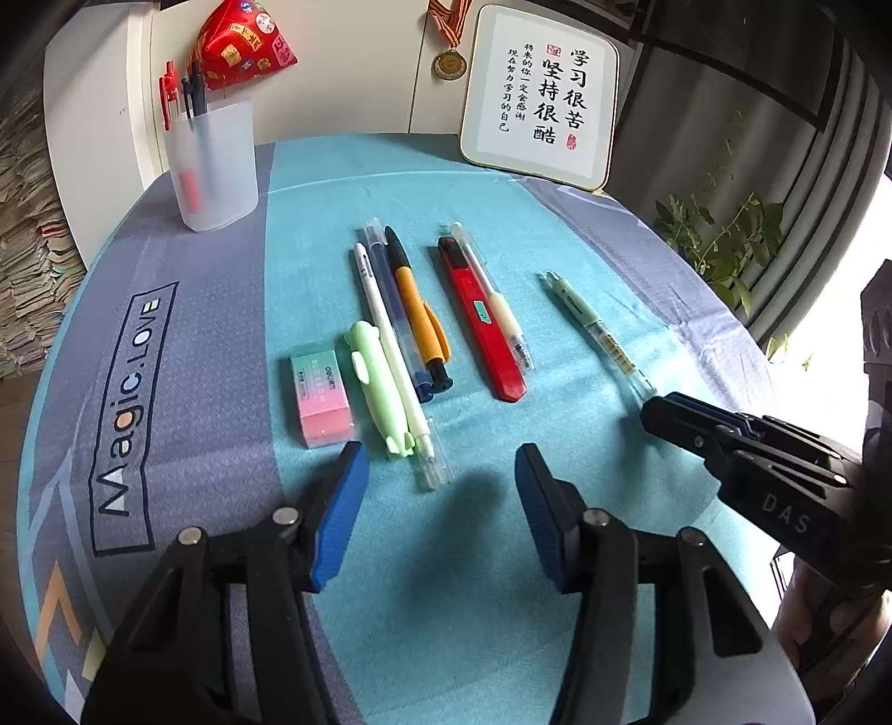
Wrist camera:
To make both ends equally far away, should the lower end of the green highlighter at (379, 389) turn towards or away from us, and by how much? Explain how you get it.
Ends: lower (404, 457); upper (356, 321)
Axis, upper to lower (right, down, forward): x=0.38, y=0.79, z=-0.48
Result: Turn it away from us by 30 deg
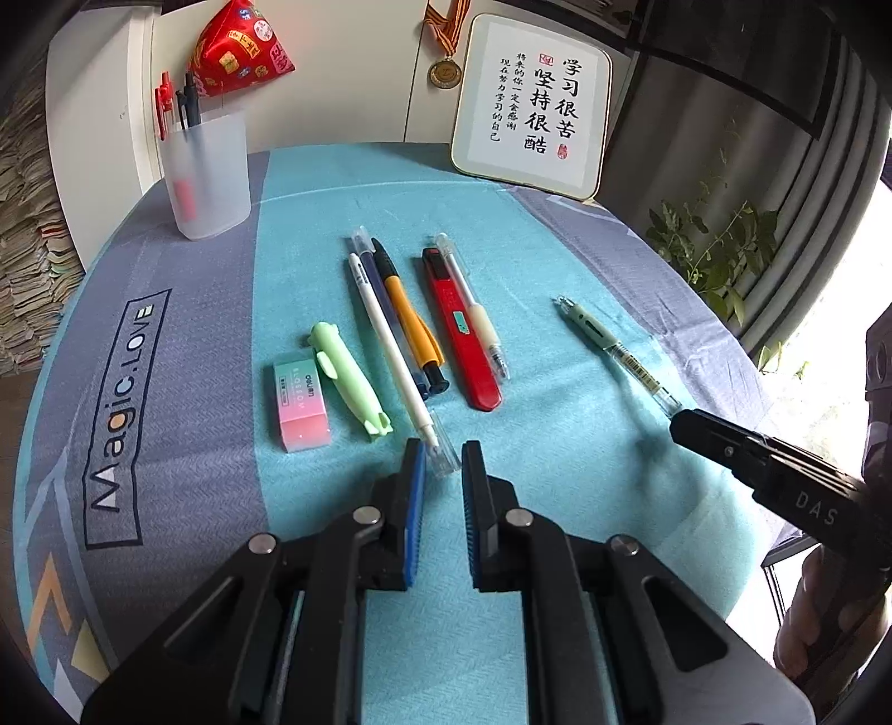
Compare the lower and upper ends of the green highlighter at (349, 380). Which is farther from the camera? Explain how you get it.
Ends: upper (315, 324); lower (385, 435)
Axis, lower to upper (right, down, forward): x=-0.59, y=-0.71, z=0.38
Result: The upper end
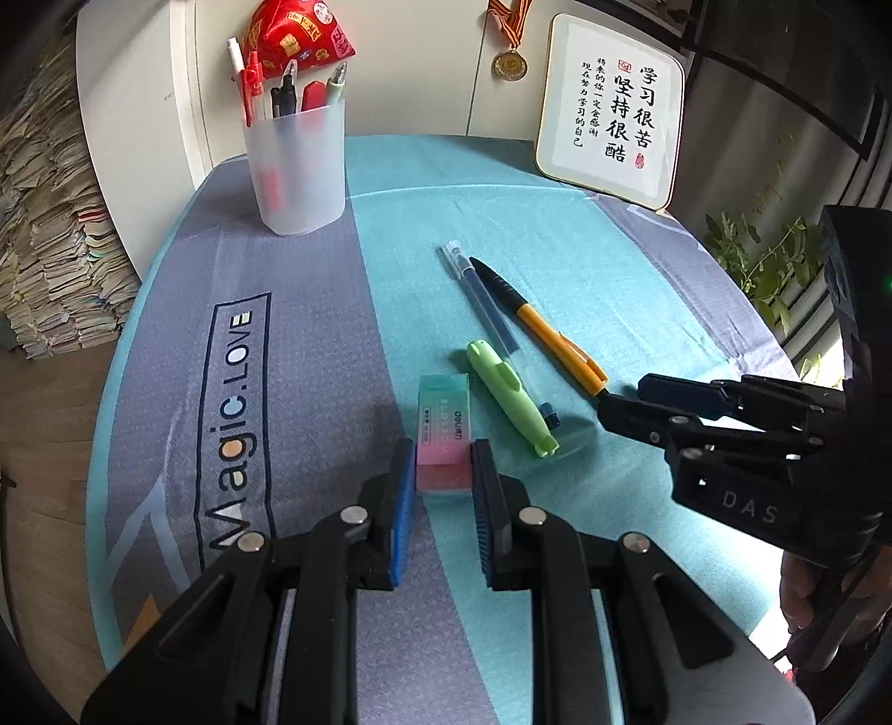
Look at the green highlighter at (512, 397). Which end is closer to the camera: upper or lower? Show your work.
Ends: lower (551, 455); upper (472, 341)
Axis, upper to lower (right, down, forward): x=0.49, y=0.76, z=-0.43
Result: The lower end
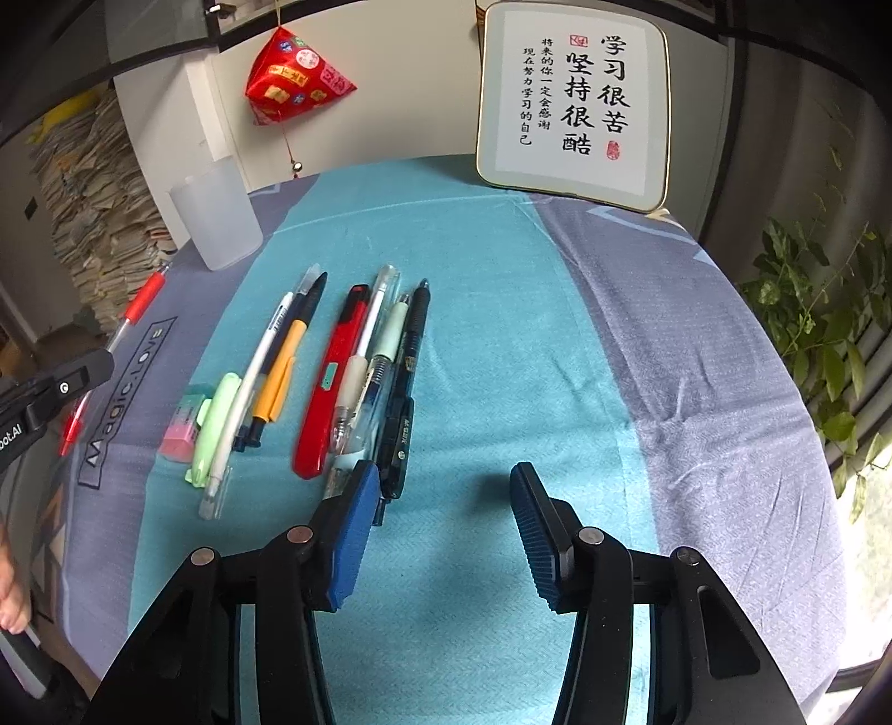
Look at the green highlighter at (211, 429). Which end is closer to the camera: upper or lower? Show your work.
Ends: lower (194, 487); upper (232, 371)
Axis, upper to lower (right, down, forward): x=-0.01, y=0.78, z=-0.62
Result: The lower end
